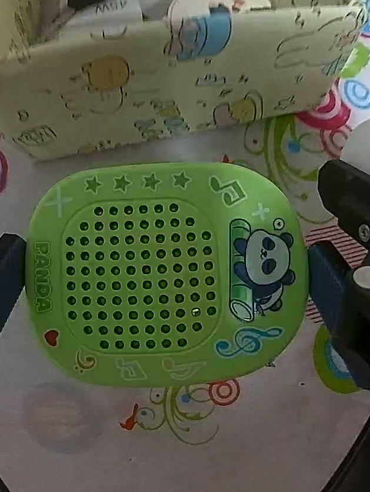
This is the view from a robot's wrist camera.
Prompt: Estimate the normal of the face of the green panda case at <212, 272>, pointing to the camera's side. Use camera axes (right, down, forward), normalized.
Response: (0.05, -0.07, -1.00)

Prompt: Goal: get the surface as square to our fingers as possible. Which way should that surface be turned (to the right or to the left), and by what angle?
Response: Turn it to the right by 2°

